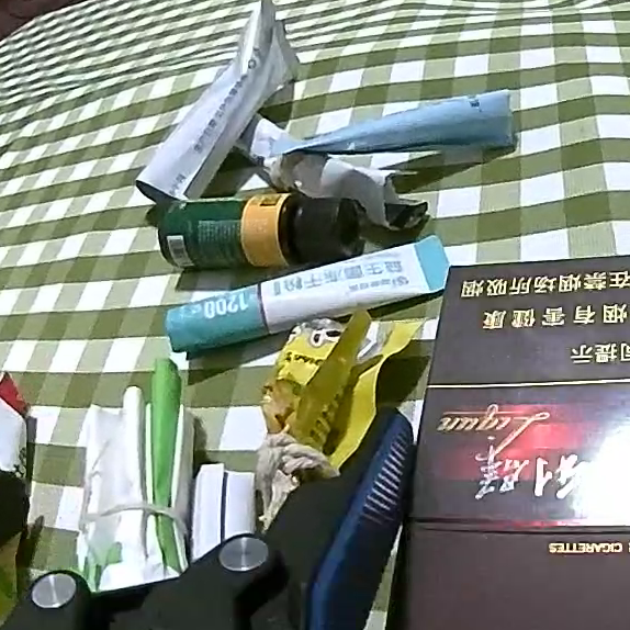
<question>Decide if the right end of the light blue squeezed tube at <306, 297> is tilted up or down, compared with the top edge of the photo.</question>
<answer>up</answer>
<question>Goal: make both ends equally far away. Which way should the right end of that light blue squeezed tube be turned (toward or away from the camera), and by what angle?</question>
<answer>turn it away from the camera by 2 degrees</answer>
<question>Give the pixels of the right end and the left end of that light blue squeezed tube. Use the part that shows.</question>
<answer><448, 260> and <166, 335></answer>
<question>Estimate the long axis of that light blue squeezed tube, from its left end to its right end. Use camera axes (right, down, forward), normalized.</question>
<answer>x=0.97, y=-0.26, z=-0.03</answer>
